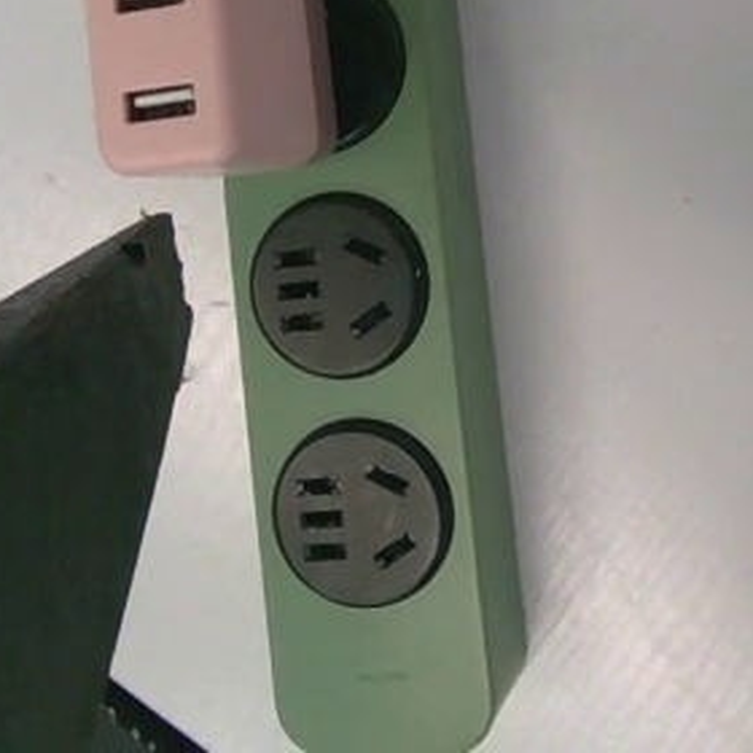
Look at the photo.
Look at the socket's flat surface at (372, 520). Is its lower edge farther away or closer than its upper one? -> Farther away.
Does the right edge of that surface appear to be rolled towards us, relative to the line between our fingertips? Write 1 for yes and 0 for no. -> 1
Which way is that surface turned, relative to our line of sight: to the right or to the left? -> Left.
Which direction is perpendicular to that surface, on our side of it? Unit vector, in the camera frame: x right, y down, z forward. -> (-0.30, 0.19, -0.93)
